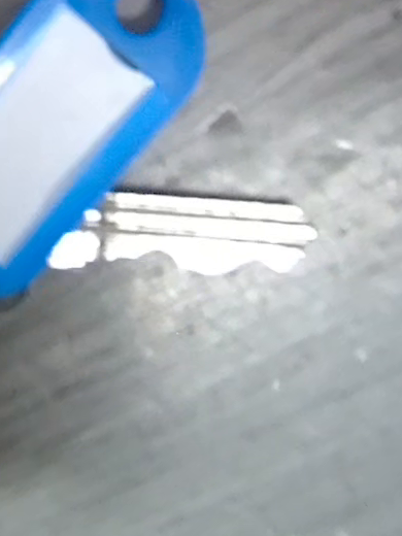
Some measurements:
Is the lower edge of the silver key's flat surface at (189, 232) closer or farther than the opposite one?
Farther
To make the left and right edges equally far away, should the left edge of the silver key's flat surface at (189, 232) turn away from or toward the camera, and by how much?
Turn it away from the camera by 19°
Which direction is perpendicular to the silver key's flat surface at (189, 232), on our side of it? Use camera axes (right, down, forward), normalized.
[0.30, 0.43, -0.85]
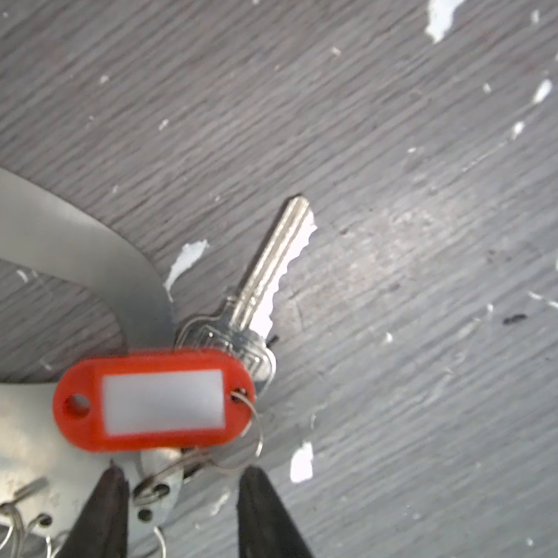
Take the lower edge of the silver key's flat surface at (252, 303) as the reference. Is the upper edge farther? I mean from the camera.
Nope
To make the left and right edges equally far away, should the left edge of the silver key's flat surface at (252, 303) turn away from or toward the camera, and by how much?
Turn it away from the camera by 11°
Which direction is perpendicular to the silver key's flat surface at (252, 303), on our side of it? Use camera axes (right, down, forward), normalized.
[0.23, 0.29, -0.93]
